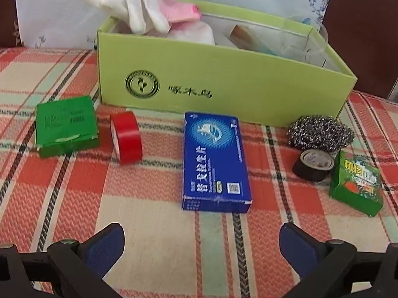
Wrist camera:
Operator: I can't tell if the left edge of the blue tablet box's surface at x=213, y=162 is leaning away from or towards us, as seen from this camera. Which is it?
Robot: towards
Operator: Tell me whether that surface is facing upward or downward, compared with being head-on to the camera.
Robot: up
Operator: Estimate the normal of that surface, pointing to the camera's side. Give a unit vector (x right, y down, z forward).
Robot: (0.16, -0.70, -0.70)
